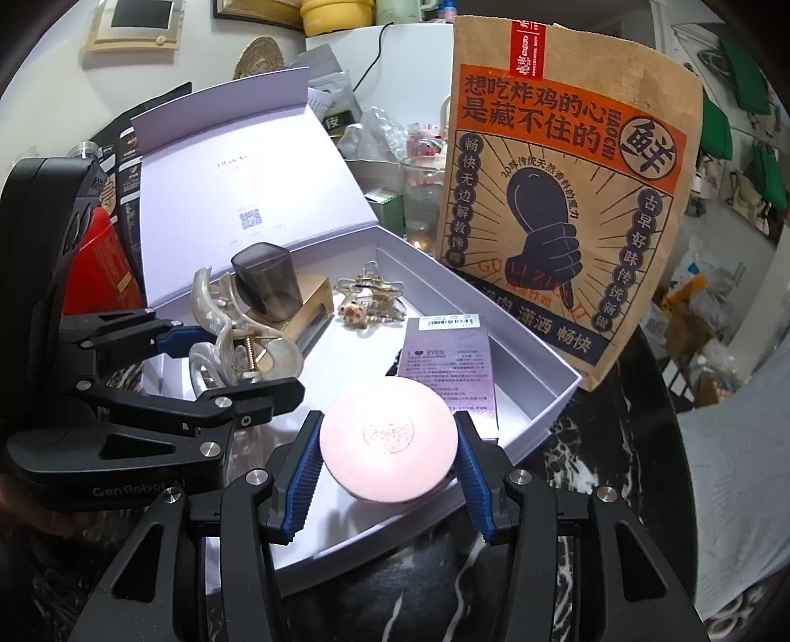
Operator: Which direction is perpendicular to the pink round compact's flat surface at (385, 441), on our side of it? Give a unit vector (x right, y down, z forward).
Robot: x=0.01, y=-0.68, z=-0.73
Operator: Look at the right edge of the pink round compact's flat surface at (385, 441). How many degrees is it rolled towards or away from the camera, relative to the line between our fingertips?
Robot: 0°.
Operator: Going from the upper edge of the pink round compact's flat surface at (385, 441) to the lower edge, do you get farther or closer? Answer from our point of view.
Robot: Closer.
